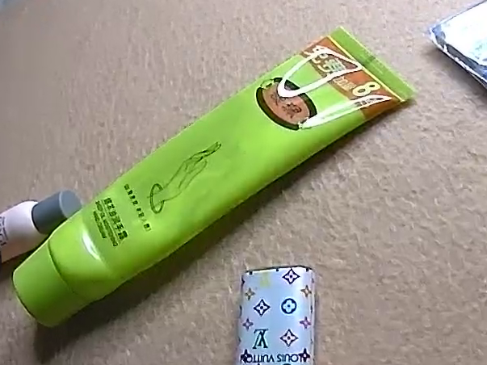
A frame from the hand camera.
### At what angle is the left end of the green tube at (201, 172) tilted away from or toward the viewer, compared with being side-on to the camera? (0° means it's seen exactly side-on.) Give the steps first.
Ends: left (25, 309); right (389, 52)
Axis, right to left (right, down, forward): (-0.81, 0.57, -0.10)
Result: toward the viewer by 3 degrees

